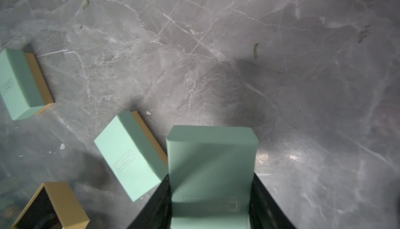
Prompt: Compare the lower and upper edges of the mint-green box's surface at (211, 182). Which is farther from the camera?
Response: Lower.

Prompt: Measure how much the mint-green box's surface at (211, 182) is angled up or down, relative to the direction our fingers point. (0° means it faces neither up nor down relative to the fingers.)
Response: Up by 14 deg.

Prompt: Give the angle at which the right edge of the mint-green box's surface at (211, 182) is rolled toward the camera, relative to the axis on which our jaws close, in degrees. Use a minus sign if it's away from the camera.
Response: 0

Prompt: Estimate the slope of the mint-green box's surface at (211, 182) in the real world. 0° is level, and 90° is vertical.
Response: 17 deg.

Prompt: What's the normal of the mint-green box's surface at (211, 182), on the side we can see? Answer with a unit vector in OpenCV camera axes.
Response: (-0.04, 0.31, -0.95)

